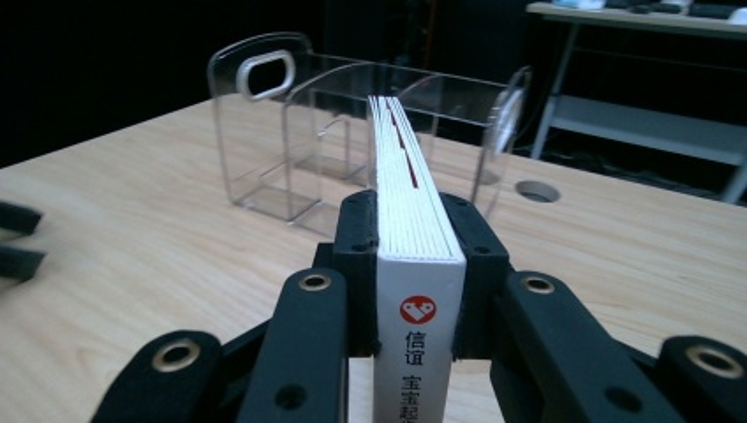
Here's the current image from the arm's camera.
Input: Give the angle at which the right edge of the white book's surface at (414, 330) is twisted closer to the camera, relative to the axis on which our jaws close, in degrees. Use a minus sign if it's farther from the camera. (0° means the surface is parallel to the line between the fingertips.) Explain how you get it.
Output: Normal (right, down, forward): x=0.00, y=0.41, z=-0.91
Line between the fingertips: x=1.00, y=0.01, z=0.01
Result: 0
